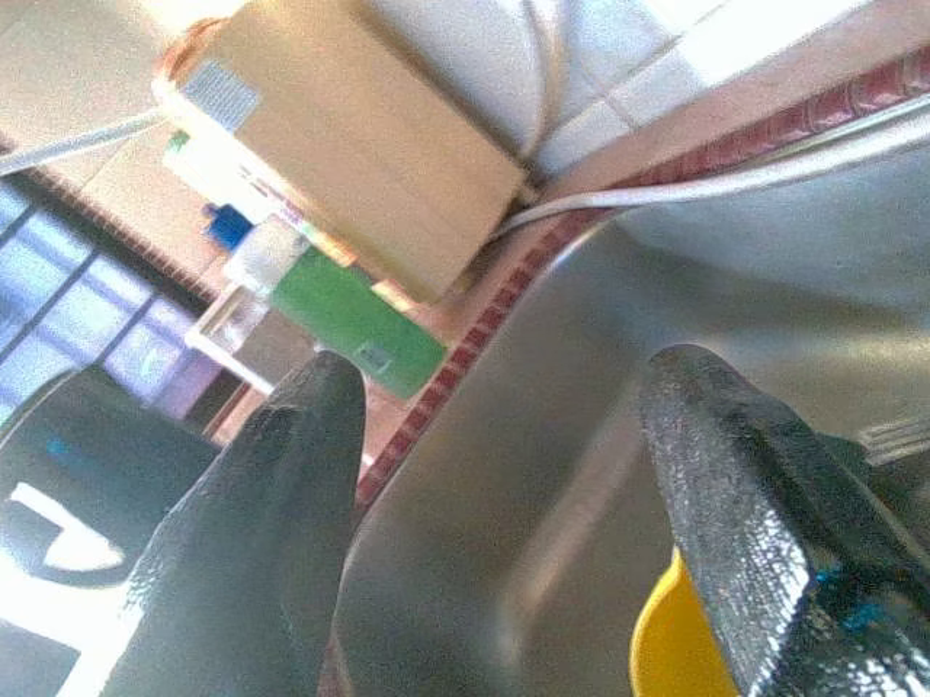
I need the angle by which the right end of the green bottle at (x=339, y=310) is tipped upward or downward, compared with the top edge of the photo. 38 deg down
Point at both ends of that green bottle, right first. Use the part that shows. (x=428, y=379) and (x=245, y=236)
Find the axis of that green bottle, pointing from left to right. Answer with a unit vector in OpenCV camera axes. (0.75, 0.61, 0.26)
